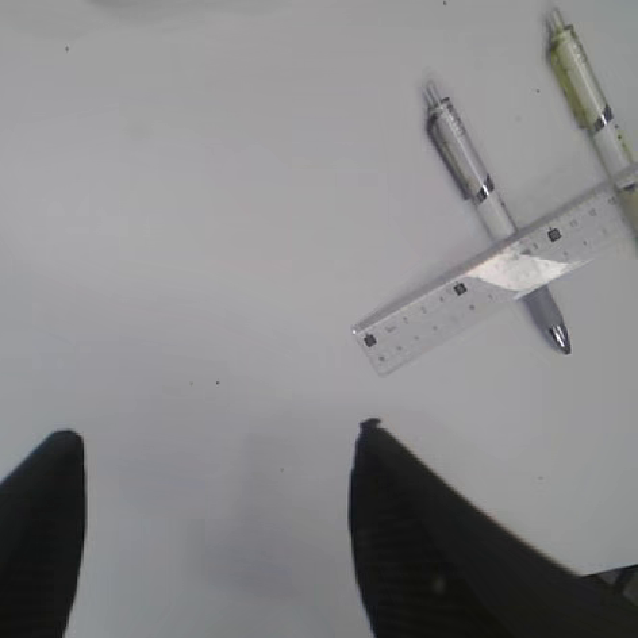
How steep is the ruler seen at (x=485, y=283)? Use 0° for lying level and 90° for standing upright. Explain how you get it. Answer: Ends: right (x=626, y=202); left (x=364, y=352)
Axis, left to right (right, down, forward): [0.86, -0.51, 0.02]
Up: [0.18, 0.04, -0.98]
Result: 7 degrees
